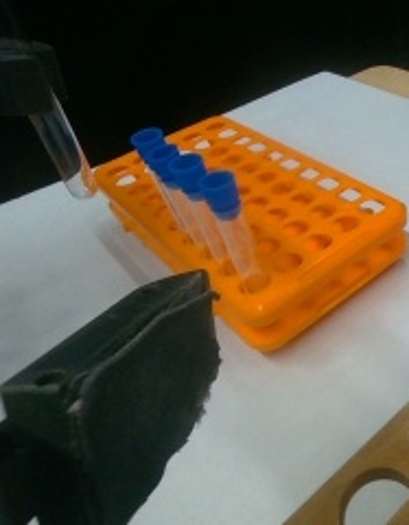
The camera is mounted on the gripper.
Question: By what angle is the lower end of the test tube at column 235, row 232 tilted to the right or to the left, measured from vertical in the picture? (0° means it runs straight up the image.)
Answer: to the right by 21°

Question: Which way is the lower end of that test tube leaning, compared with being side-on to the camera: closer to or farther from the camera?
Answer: farther from the camera

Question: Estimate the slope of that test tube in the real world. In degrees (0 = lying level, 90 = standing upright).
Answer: 83°

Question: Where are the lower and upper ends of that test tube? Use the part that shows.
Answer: column 257, row 291 and column 213, row 172

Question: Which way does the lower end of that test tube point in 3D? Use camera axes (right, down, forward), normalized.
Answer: (0.30, 0.67, 0.68)

